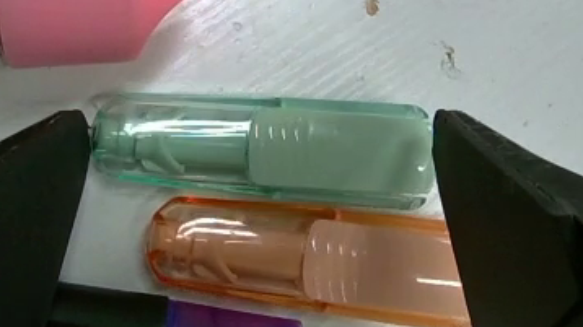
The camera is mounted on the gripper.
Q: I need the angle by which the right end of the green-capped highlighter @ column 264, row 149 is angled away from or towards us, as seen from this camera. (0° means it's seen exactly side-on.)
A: 3 deg away.
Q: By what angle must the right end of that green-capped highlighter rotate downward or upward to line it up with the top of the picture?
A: Turn it 6 deg up.
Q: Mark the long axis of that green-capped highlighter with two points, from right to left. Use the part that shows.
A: column 434, row 168 and column 93, row 130
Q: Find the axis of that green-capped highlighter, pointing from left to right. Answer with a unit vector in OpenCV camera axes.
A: x=0.99, y=0.11, z=0.10
